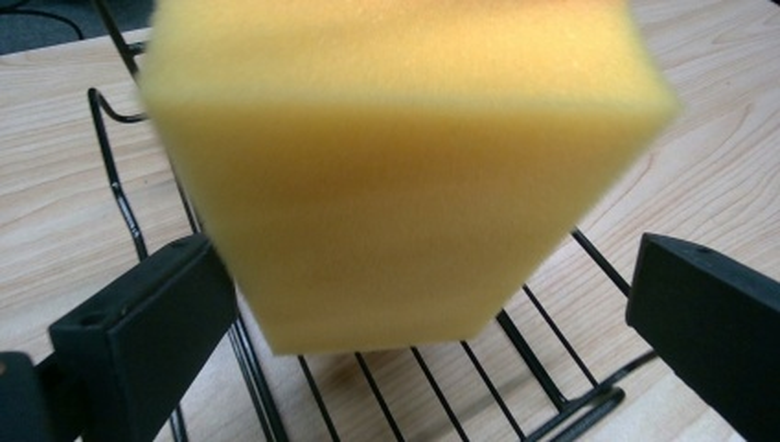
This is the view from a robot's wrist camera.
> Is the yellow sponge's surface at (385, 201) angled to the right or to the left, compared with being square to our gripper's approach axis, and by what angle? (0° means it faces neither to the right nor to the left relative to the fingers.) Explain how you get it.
Normal (right, down, forward): [0.09, 0.84, -0.54]
Fingers: [0.00, -0.30, 0.95]
Result: 6 degrees right.
